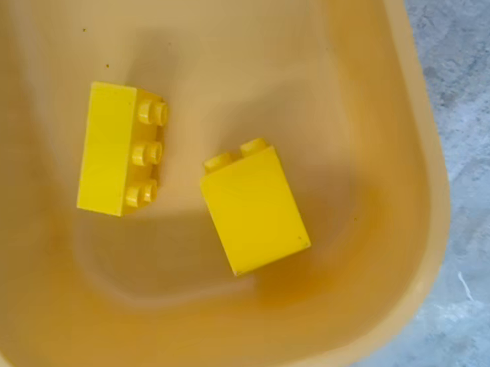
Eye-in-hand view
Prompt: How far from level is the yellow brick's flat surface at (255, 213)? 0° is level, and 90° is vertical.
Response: 0°

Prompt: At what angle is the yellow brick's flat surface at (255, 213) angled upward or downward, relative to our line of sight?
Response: down by 9°

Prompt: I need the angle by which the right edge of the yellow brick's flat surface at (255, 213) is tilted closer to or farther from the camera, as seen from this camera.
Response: closer by 4°

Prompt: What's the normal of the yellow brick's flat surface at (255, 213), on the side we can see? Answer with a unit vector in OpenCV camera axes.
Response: x=-0.09, y=0.10, z=-0.99

